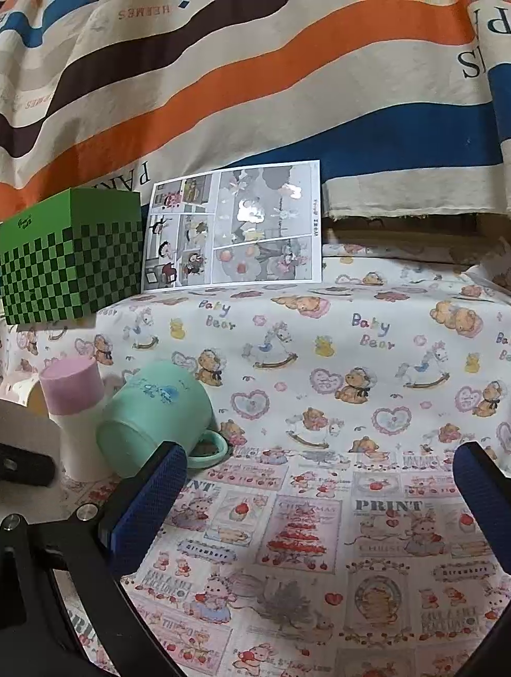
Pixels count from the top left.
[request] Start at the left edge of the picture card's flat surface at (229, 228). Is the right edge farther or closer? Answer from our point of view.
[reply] closer
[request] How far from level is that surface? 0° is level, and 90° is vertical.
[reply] 72°
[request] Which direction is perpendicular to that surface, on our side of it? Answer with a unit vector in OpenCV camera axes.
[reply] [-0.21, -0.03, -0.98]
